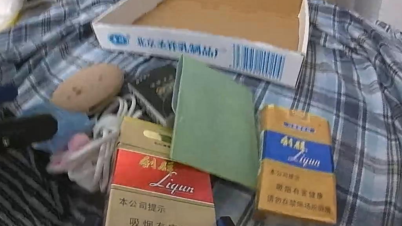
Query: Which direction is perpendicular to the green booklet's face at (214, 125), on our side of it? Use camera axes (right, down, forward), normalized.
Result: (0.47, -0.51, -0.72)
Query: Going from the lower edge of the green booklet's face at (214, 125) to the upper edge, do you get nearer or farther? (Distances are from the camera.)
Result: farther
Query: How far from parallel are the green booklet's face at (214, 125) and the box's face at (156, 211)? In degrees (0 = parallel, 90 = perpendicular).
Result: 23°
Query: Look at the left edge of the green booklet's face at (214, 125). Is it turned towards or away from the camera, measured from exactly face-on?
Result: towards
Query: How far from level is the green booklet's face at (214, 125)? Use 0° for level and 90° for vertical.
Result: 32°
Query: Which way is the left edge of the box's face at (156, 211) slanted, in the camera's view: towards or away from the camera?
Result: towards
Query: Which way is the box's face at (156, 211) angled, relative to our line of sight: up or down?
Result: up
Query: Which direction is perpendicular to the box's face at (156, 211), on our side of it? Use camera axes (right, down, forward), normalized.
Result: (0.29, -0.80, -0.53)
